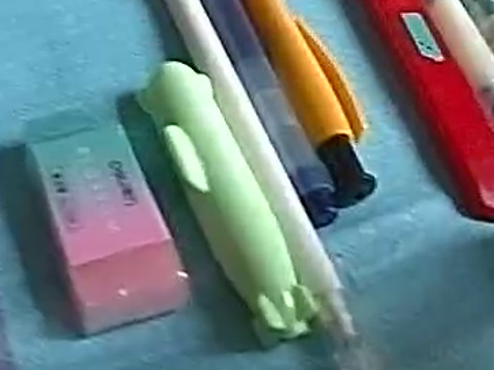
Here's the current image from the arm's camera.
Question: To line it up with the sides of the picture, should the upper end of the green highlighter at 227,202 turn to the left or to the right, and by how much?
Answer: turn it to the right by 25 degrees

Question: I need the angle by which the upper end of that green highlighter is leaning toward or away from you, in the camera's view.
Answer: away from me by 30 degrees

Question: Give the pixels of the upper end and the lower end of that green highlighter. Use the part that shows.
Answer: 163,64 and 292,339

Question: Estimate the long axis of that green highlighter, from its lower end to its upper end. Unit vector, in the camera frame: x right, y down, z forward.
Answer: [-0.38, -0.79, 0.48]

